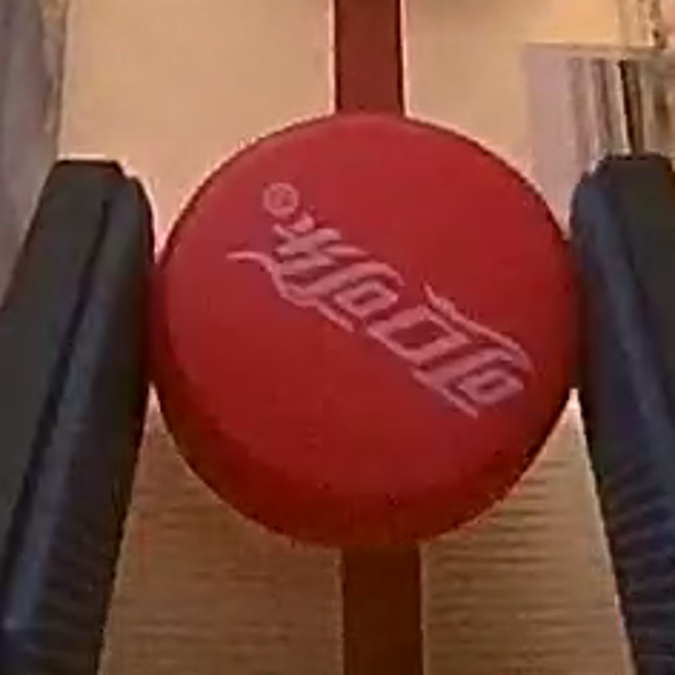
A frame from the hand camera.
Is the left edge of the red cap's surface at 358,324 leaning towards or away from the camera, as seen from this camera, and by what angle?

0°.

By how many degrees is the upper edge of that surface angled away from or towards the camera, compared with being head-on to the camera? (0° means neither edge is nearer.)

Away by 20°.

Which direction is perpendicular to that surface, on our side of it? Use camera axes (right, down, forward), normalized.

x=-0.02, y=-0.34, z=-0.94

